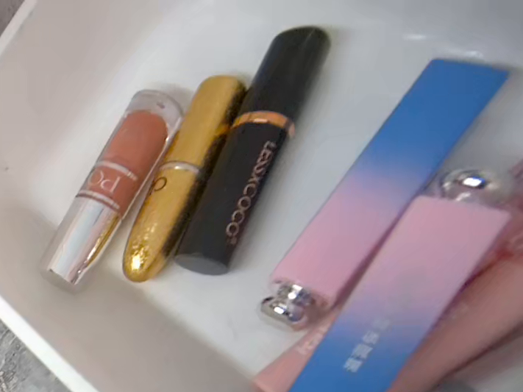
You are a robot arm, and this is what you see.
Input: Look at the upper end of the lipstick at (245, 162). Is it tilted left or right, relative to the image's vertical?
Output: Right.
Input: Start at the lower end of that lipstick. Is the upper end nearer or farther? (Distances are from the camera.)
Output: Farther.
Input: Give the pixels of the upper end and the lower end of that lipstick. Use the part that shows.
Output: (312, 26) and (192, 270)
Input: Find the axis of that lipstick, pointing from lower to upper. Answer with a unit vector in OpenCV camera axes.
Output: x=0.32, y=-0.85, z=0.43
